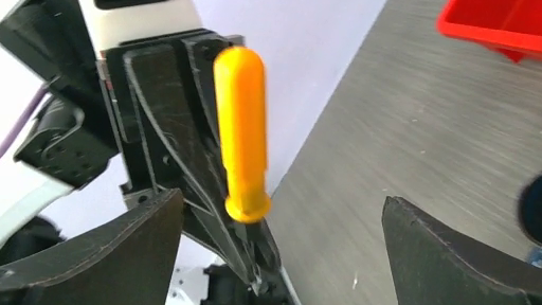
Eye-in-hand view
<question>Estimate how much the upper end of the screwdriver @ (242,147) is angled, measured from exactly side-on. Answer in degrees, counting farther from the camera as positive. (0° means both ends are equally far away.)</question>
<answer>-34</answer>
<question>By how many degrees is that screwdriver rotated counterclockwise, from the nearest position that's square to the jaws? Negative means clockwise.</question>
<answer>2</answer>
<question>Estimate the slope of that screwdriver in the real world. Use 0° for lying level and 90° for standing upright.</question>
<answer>34 degrees</answer>
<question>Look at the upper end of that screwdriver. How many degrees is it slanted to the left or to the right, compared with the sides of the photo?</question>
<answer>to the left by 5 degrees</answer>
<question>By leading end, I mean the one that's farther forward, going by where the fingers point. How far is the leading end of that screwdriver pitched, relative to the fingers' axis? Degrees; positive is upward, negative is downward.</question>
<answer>72</answer>
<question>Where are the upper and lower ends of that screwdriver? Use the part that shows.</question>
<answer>(233,47) and (252,246)</answer>
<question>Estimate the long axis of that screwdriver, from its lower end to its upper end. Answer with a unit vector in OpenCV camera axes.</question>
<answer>x=-0.04, y=-0.84, z=-0.55</answer>
